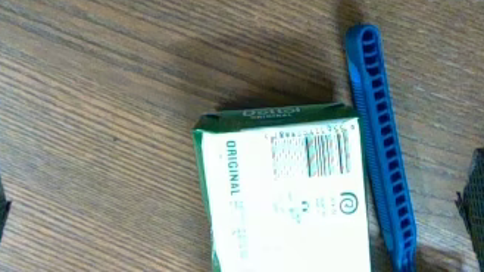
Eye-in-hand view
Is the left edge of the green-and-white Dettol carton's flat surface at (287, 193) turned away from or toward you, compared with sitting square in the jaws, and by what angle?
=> Toward by 2 deg.
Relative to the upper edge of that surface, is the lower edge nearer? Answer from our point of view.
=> No.
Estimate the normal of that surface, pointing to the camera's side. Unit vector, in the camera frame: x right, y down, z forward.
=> [0.03, 0.25, -0.97]
